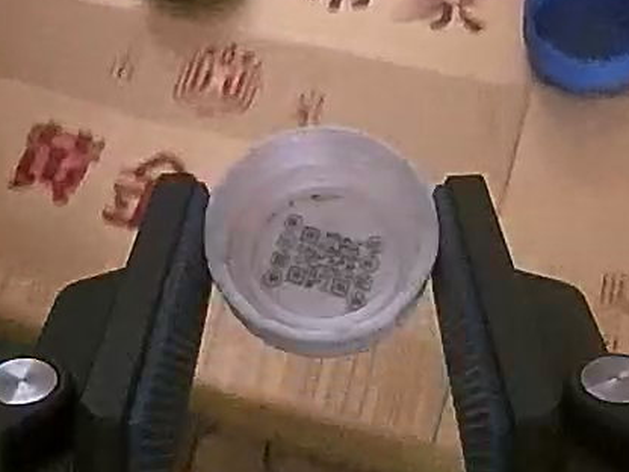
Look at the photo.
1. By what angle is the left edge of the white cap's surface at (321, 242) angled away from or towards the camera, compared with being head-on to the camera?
away by 5°
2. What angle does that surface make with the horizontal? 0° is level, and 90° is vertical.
26°
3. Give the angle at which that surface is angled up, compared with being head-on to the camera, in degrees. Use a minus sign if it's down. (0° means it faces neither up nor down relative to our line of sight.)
2
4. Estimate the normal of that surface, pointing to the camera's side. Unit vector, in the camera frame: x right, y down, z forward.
[-0.10, -0.03, -0.99]
